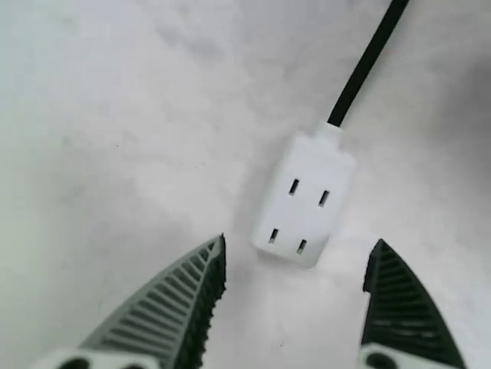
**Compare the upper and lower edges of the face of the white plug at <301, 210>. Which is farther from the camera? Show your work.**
Normal (right, down, forward): x=-0.13, y=0.18, z=-0.97
Result: Lower

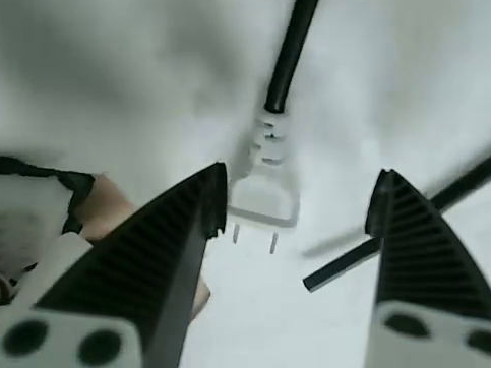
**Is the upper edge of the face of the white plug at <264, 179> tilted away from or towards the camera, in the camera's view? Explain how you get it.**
Normal (right, down, forward): x=-0.16, y=0.66, z=-0.74
Result: Towards

